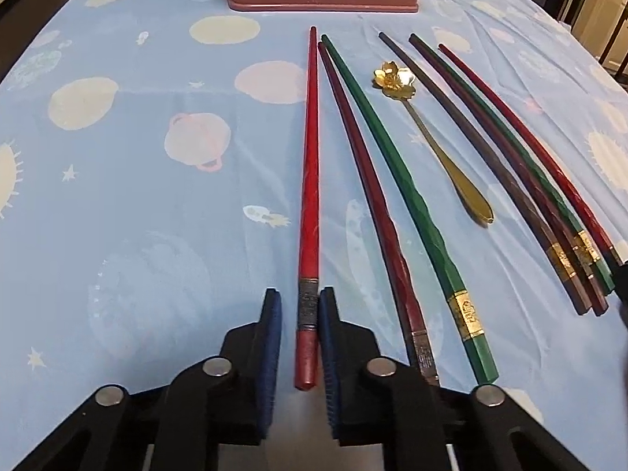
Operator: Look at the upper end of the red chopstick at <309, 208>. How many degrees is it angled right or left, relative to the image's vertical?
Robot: 1° right.
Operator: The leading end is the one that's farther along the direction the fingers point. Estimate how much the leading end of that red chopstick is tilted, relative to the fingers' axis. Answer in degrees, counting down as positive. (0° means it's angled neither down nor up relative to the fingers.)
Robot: -40
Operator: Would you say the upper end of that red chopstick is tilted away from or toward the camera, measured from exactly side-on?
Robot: Away.
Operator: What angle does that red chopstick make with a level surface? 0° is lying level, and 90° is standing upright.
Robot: 0°.
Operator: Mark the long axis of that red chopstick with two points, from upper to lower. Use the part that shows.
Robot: <313, 26> and <304, 390>
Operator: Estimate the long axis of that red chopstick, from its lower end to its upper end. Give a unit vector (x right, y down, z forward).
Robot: x=0.02, y=-0.86, z=0.51
